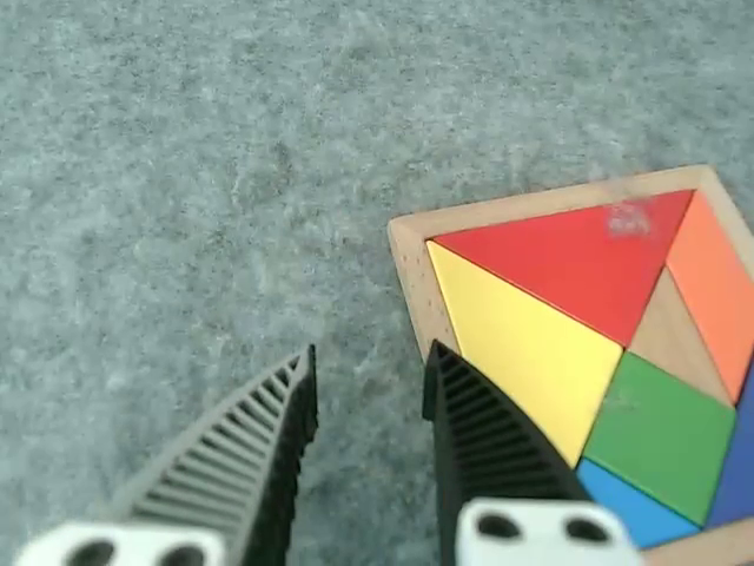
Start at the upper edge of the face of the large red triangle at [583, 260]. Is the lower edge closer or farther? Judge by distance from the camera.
Closer.
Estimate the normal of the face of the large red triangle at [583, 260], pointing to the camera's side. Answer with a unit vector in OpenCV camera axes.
[0.04, -0.40, -0.92]
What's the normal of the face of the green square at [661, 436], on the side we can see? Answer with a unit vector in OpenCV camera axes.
[0.04, -0.38, -0.92]
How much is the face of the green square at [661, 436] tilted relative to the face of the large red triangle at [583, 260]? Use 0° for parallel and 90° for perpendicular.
1 degree.
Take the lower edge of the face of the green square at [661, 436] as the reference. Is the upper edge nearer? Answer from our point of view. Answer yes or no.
No.
